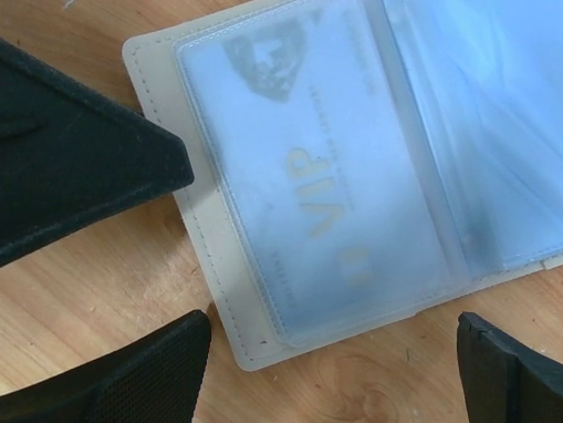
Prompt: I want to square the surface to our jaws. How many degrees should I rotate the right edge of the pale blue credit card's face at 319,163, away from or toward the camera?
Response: turn it 1 degree toward the camera

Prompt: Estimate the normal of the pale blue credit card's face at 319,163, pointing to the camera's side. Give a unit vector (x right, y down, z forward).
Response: x=-0.14, y=0.03, z=-0.99

